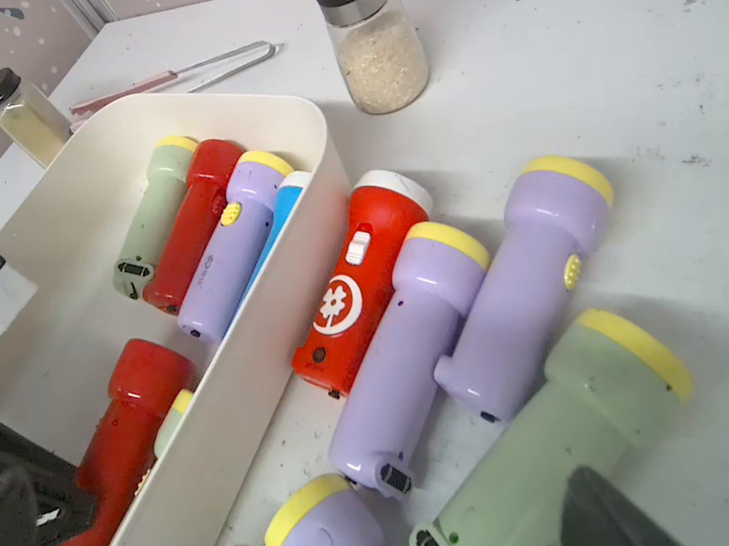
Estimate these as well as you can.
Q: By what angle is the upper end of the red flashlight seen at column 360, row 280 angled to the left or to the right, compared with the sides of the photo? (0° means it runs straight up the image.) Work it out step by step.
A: Ends: upper column 397, row 174; lower column 321, row 390
Result: to the right by 19°
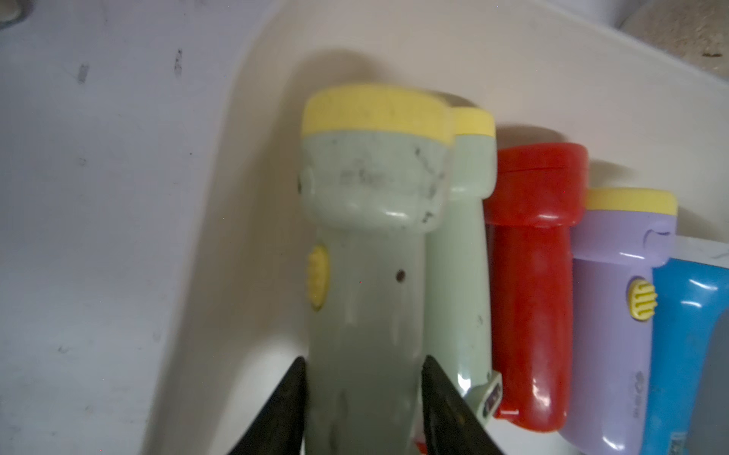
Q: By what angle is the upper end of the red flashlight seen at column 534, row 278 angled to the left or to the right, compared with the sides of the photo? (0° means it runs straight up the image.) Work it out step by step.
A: Ends: upper column 538, row 144; lower column 529, row 430
Result: to the right by 2°
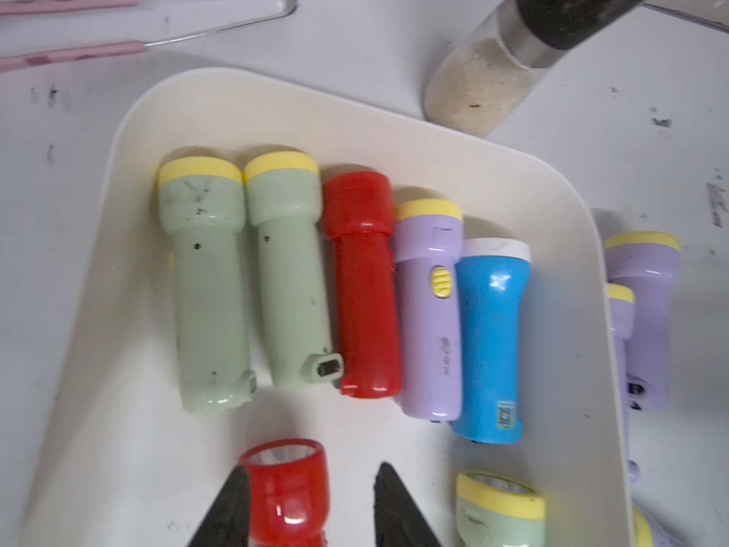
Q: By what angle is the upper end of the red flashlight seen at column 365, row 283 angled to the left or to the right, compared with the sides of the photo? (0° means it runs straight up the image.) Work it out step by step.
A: Ends: upper column 357, row 172; lower column 374, row 398
Result: to the left by 4°
